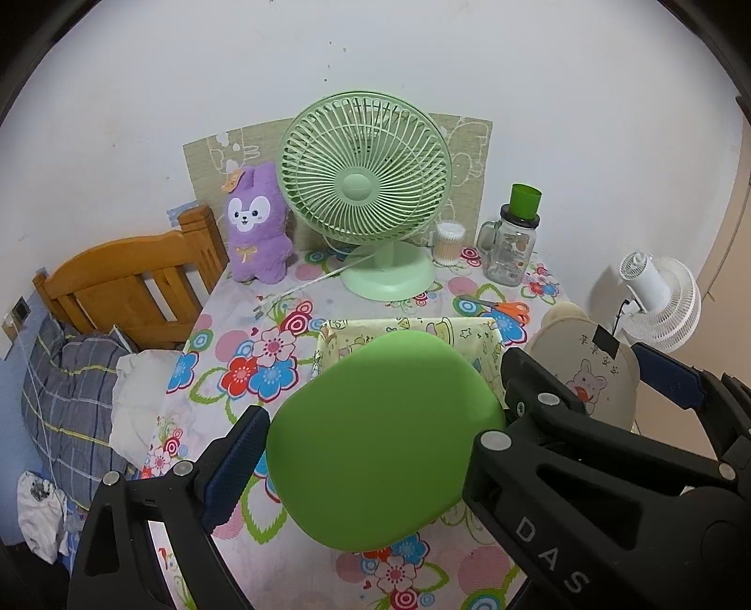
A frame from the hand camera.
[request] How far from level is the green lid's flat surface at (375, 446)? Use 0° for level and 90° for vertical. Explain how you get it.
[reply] Normal (right, down, forward): (-0.13, -0.51, -0.85)
Up: (-0.02, -0.73, -0.68)
Result: 17 degrees
